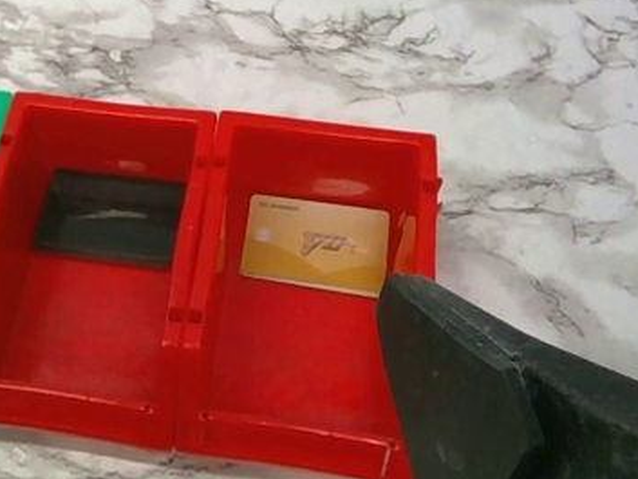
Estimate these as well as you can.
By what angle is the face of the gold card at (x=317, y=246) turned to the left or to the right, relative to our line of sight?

to the right by 6 deg

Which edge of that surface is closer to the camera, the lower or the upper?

the lower edge

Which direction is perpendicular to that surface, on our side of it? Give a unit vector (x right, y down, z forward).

(0.10, -0.41, -0.91)

